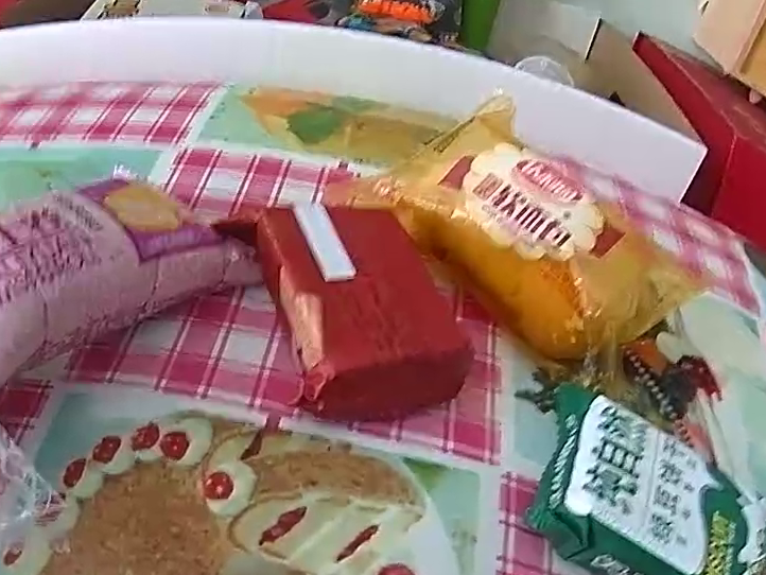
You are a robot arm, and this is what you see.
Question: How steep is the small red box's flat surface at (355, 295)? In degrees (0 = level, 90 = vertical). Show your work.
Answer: Normal (right, down, forward): (0.23, -0.66, -0.71)
Up: (0.20, -0.76, -0.62)
Result: 8°

